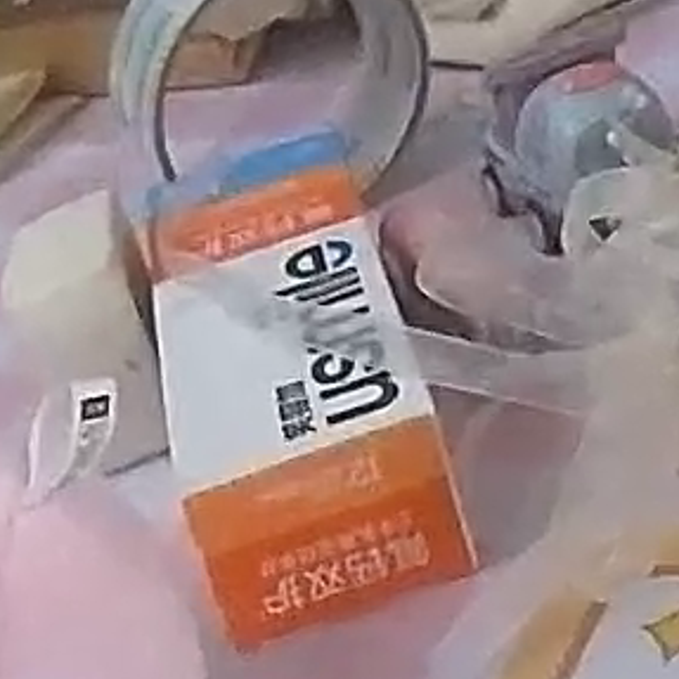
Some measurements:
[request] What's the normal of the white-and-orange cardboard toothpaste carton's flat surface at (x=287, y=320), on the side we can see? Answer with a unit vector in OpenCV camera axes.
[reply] [-0.24, -0.83, -0.50]
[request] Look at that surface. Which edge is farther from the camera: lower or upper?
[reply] Upper.
